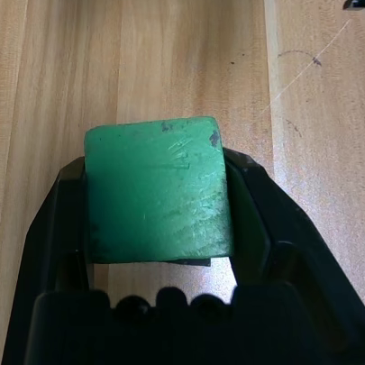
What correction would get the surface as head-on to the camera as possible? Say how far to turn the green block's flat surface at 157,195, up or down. turn it 5 degrees down
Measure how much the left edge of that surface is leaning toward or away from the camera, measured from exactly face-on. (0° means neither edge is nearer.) 2 degrees toward
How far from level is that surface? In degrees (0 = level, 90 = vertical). 1 degree
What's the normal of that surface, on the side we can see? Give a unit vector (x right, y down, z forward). (0.10, -0.12, -0.99)
